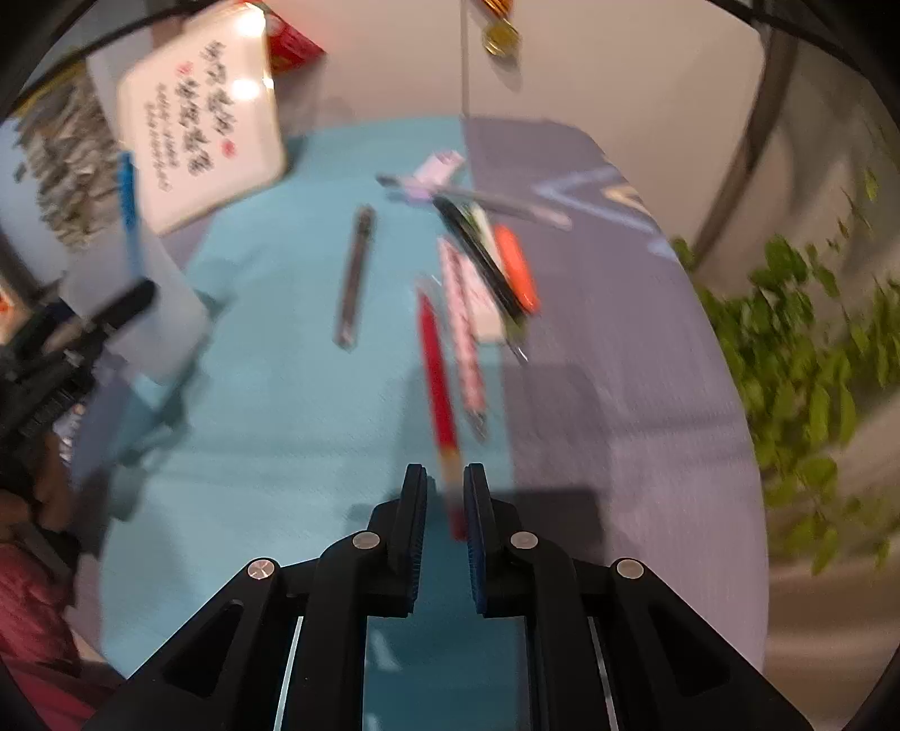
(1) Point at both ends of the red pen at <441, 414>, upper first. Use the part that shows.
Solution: <423, 287> and <461, 540>
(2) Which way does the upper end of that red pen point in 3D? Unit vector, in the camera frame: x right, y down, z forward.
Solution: [-0.15, -0.86, 0.49]
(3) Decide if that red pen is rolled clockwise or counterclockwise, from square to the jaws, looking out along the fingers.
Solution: CCW
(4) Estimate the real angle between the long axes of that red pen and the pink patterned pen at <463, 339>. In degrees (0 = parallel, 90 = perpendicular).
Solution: 4 degrees
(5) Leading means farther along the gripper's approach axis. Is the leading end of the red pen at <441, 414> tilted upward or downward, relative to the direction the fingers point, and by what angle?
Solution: 48 degrees up
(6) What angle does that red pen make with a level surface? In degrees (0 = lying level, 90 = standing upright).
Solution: 1 degree
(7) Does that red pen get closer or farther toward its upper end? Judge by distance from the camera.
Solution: farther
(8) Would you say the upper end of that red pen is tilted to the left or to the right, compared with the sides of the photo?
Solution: left
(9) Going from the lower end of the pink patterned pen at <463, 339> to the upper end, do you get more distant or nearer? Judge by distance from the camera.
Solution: more distant
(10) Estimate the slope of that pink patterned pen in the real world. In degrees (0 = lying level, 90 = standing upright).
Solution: 5 degrees
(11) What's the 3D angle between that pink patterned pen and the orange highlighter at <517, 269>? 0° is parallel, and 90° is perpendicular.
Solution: 3 degrees
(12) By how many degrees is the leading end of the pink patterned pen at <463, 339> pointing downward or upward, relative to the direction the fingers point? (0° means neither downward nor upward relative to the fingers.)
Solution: 52 degrees up
